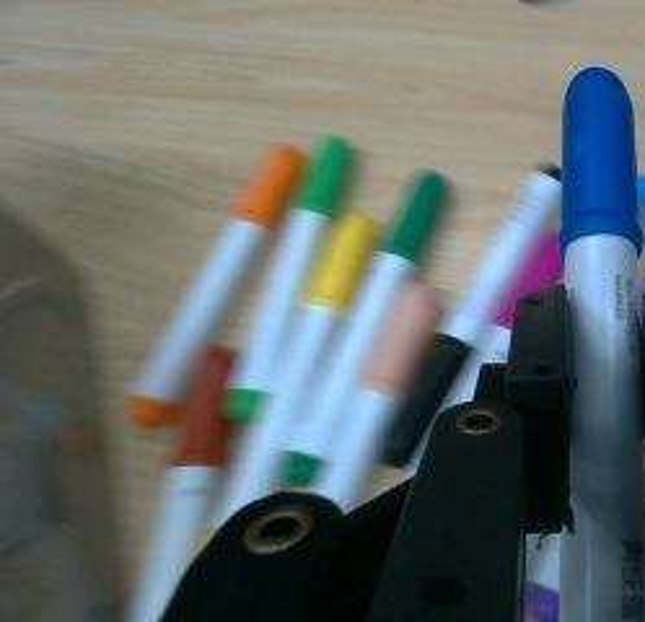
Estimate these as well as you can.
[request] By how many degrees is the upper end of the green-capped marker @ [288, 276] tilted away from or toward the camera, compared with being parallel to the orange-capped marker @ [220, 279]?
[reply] 7 degrees away
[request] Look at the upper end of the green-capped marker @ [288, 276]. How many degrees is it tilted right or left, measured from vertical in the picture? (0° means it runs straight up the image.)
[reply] 20 degrees right
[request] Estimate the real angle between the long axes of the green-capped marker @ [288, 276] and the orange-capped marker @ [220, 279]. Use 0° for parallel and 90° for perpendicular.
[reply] 9 degrees
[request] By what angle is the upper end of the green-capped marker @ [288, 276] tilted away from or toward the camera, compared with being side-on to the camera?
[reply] 29 degrees away
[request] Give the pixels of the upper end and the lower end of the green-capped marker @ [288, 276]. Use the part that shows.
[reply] [339, 137] and [235, 422]
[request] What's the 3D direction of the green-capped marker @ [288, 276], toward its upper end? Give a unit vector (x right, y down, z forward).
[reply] (0.26, -0.87, 0.43)
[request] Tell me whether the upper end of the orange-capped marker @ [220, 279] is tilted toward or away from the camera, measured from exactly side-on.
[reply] away
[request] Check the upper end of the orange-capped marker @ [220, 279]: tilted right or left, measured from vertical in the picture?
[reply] right
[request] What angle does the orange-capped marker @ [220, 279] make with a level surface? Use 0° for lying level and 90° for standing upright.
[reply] 1 degree
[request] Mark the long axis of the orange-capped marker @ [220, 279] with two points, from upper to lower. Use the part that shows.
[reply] [294, 149] and [138, 423]
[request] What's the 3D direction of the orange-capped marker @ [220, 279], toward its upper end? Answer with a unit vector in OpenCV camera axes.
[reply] (0.37, -0.87, 0.33)
